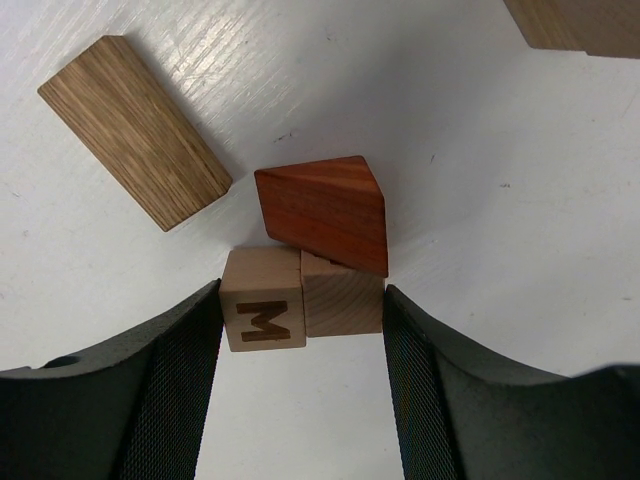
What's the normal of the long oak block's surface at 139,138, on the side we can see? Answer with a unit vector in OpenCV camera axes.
x=0.06, y=0.45, z=-0.89
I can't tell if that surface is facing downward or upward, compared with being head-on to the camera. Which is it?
down
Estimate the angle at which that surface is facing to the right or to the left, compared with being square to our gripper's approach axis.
4 degrees right
